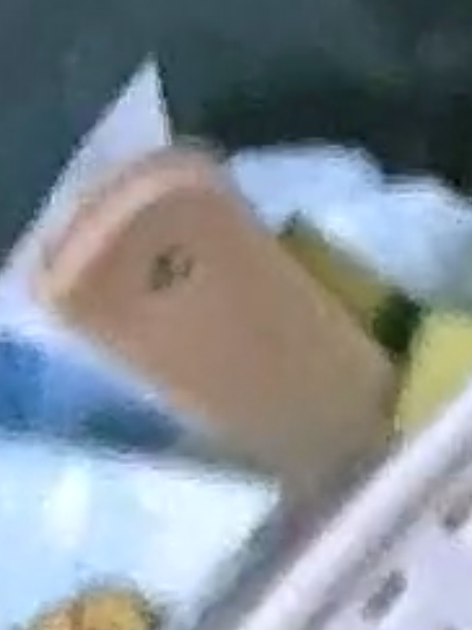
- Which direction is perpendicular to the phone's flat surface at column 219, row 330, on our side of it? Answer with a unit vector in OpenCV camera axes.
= (0.08, 0.30, -0.95)
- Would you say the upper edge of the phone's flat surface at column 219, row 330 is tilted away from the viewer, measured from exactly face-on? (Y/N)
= N
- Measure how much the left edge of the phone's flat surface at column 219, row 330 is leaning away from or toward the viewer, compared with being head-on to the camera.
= toward the viewer by 4°
